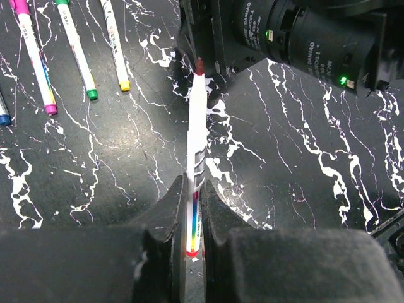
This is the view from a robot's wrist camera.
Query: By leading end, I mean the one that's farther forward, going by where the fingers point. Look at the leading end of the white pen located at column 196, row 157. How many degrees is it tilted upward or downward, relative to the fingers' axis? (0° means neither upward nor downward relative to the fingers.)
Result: 64° upward
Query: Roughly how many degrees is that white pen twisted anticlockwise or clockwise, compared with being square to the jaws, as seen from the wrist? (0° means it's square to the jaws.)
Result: 3° clockwise
